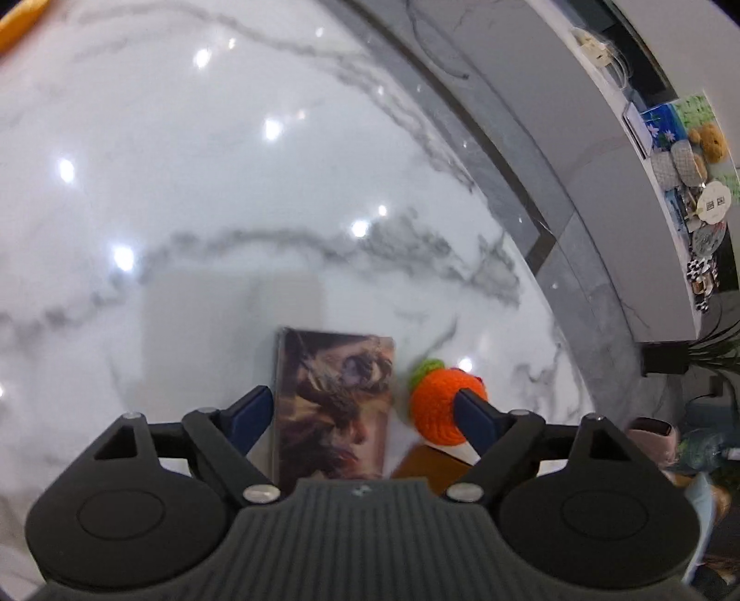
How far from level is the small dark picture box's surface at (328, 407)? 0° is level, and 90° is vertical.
1 degree
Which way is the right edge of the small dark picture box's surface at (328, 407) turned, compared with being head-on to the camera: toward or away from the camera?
away
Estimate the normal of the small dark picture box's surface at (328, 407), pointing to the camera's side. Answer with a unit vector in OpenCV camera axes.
[0.34, -0.13, -0.93]
